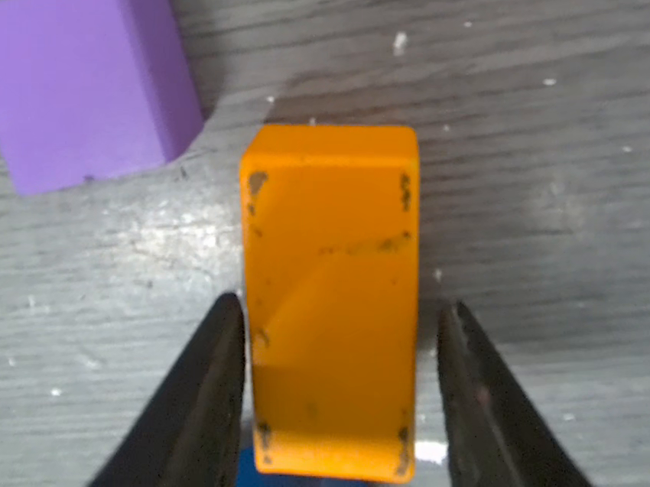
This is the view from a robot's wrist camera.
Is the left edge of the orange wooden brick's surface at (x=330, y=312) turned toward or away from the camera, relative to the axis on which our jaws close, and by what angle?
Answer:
4° away from the camera
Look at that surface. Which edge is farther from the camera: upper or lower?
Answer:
the lower edge
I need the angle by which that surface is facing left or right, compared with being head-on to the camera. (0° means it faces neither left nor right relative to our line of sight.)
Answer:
6° left
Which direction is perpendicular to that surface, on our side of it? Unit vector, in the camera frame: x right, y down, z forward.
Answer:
[-0.09, 0.51, -0.86]
